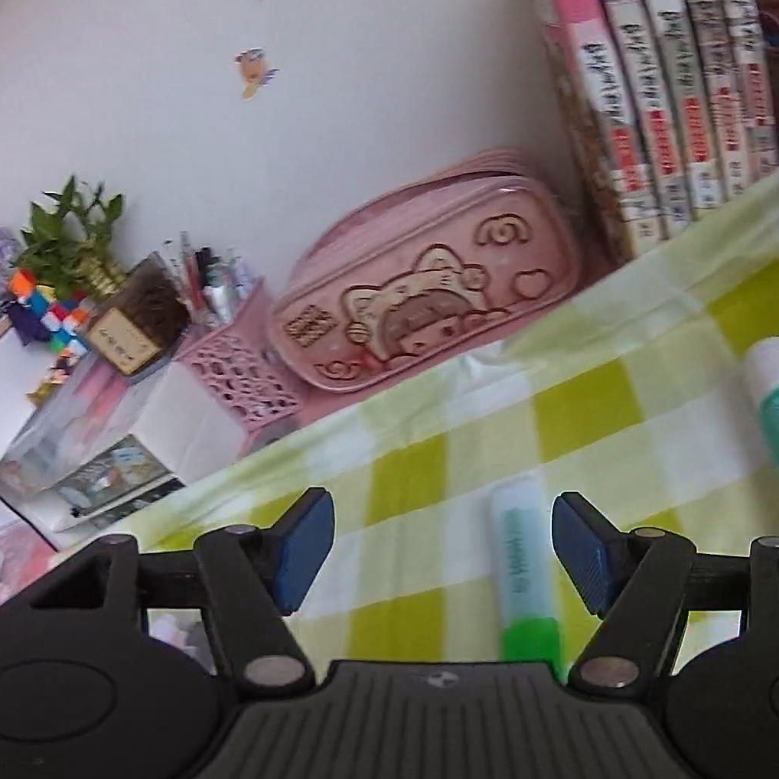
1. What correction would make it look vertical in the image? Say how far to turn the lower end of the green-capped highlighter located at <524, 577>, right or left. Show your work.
Ends: lower <534, 675>; upper <514, 477>
Result: turn it 6 deg left
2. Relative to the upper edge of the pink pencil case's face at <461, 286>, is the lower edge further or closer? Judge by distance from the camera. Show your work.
Normal (right, down, forward): [-0.06, 0.54, -0.84]
Result: further
